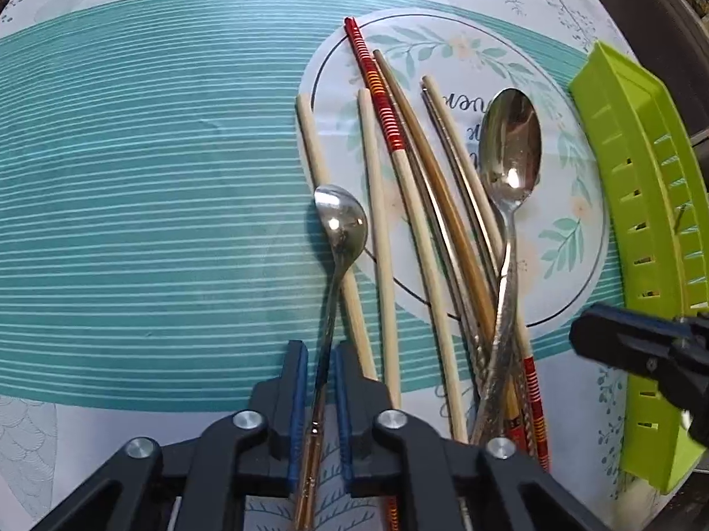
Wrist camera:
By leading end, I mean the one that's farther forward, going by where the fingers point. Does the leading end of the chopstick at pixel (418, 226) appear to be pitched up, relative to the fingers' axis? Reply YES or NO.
YES
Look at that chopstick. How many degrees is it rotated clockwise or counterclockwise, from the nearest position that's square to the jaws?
13 degrees counterclockwise.
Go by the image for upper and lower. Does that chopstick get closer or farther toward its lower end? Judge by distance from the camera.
Closer.
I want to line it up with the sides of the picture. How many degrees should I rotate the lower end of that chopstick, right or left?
Turn it 15 degrees left.
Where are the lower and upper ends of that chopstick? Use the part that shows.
(461, 443) and (349, 17)
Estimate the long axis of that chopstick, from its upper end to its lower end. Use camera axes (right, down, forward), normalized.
[0.22, 0.97, -0.12]
